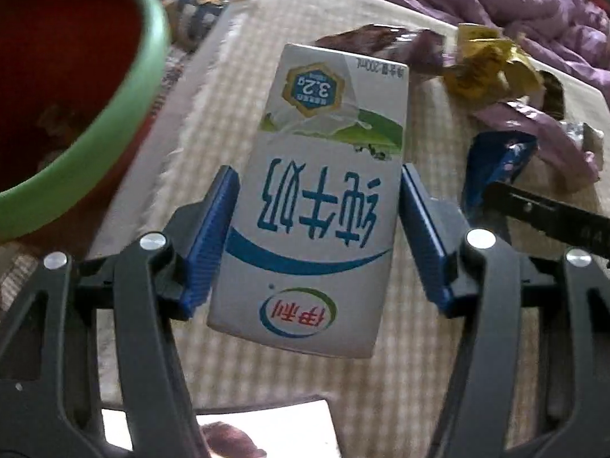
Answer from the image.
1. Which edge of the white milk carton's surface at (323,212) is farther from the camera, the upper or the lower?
Upper
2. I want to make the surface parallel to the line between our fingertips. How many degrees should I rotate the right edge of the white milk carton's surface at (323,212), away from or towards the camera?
Turn it 1 degree towards the camera
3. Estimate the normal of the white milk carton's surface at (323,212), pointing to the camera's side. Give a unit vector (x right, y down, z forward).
(-0.01, -0.12, -0.99)
